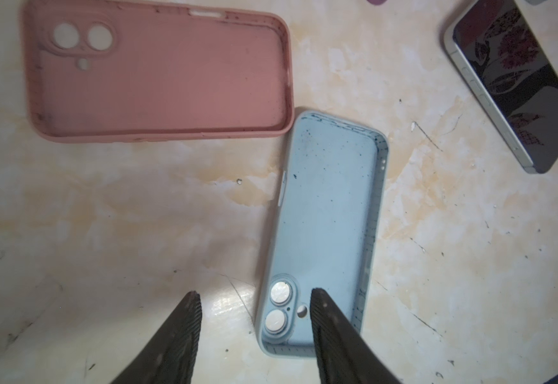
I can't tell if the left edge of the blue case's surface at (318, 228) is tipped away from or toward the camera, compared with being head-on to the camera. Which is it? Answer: toward
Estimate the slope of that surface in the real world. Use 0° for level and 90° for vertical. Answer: 1°
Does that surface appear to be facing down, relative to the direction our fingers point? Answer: nope
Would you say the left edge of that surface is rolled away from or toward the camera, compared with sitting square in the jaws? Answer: toward
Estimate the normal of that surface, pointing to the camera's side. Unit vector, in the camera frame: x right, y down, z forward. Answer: x=0.28, y=0.01, z=-0.96
